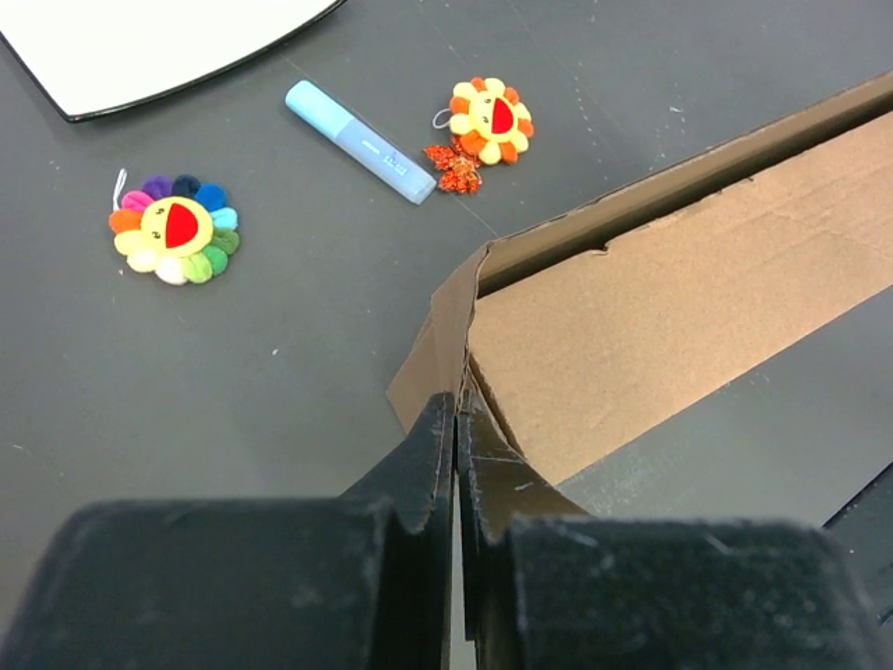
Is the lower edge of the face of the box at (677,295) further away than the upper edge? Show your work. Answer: Normal (right, down, forward): (0.13, -0.32, -0.94)
Result: no
